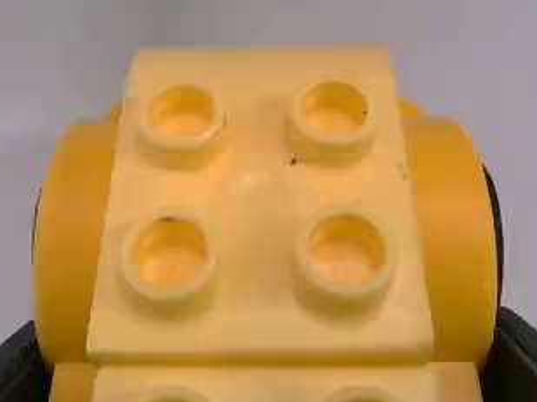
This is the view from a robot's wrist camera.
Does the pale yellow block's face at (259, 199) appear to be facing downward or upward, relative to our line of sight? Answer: Upward.
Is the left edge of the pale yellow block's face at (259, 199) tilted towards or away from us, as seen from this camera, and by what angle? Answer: 0 deg.
